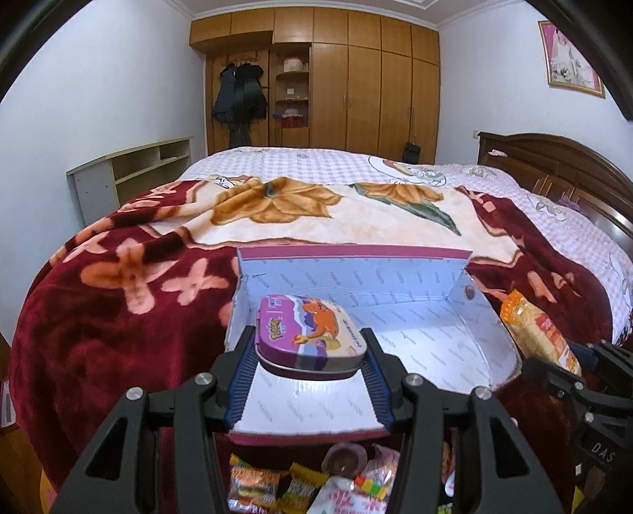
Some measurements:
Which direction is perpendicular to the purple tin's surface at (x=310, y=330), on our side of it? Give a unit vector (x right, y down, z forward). (0.16, -0.93, -0.32)
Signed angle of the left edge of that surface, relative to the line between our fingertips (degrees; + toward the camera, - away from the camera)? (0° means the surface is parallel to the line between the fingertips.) 8
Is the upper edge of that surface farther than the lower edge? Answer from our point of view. yes
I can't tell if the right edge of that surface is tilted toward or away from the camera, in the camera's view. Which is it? away
